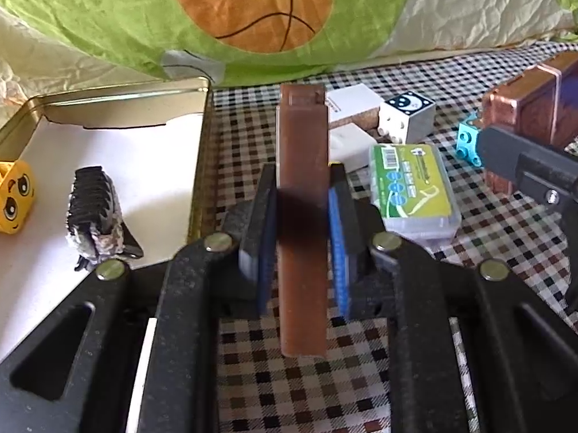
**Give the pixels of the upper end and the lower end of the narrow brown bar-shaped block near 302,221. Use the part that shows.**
302,84 and 302,356

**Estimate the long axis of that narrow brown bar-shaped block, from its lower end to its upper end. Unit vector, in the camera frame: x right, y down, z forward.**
[0.00, -0.97, -0.25]

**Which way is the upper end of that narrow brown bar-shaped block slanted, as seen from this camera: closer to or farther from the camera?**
closer

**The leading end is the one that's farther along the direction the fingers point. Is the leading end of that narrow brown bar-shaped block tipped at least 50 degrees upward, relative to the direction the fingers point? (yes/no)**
yes

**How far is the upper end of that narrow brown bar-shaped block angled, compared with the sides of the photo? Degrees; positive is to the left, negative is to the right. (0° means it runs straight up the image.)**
0

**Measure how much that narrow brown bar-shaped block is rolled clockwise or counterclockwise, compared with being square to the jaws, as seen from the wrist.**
0 degrees

